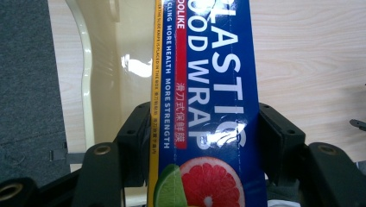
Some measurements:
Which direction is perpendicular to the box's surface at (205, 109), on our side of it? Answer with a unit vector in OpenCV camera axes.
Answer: [0.09, -0.26, -0.96]
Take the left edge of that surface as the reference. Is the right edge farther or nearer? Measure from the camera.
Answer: farther
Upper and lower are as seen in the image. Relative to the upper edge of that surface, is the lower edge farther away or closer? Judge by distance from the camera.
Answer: closer
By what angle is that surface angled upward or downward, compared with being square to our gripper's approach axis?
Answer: up by 32 deg
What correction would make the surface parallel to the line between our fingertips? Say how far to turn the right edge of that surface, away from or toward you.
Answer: turn it toward me by 5 deg
